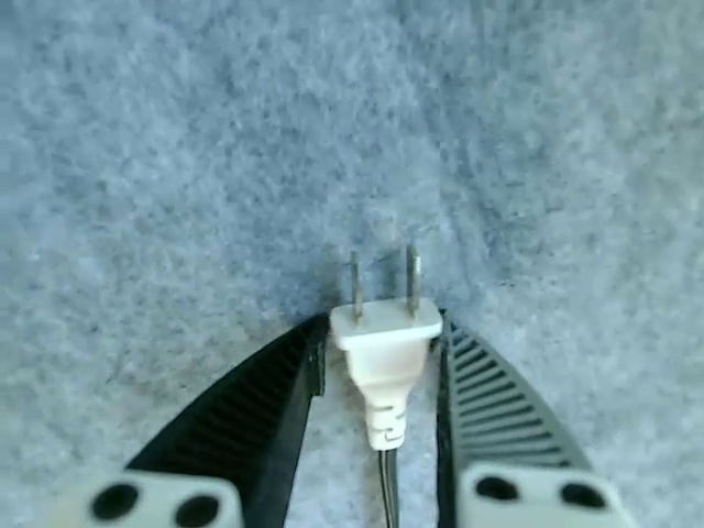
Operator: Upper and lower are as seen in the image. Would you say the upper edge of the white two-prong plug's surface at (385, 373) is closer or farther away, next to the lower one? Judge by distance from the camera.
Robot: closer
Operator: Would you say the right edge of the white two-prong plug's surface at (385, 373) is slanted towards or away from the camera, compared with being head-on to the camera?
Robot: away
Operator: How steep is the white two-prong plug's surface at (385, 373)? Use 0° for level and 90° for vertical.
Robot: 7°
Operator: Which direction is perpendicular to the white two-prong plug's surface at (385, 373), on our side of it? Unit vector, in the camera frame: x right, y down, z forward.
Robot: x=0.10, y=0.48, z=-0.87
